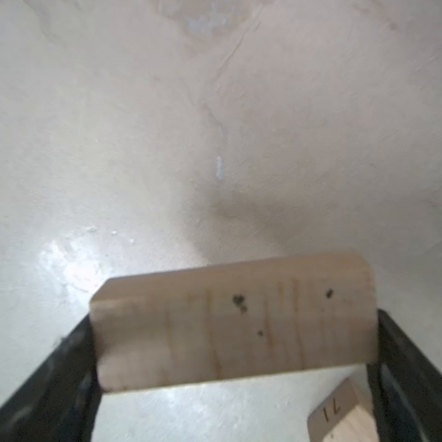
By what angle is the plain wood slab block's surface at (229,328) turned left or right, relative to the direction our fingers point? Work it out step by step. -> Normal (right, down, forward): [-0.04, 0.20, -0.98]
Fingers: [0.03, -0.62, 0.79]
Result: left by 1°
